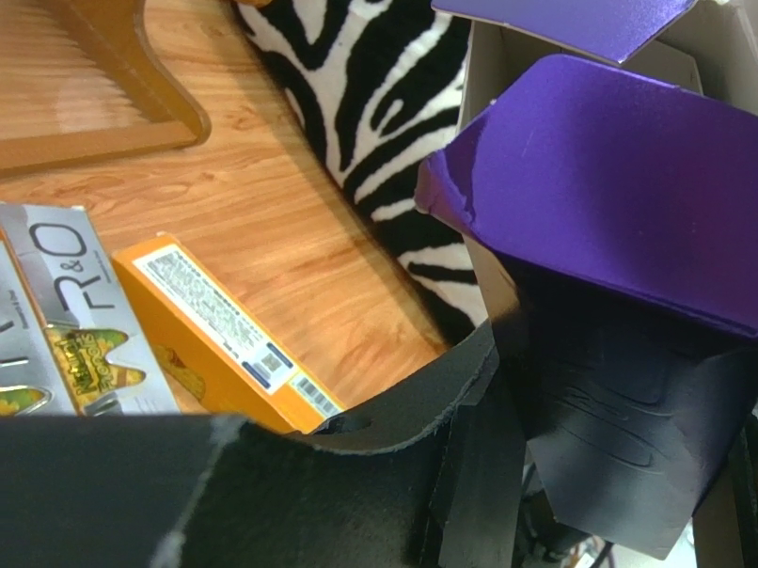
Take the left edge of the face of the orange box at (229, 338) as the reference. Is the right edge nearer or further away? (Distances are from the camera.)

Further away

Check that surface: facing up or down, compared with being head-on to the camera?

Up

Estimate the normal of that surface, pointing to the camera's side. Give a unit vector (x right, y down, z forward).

[0.62, -0.55, -0.56]

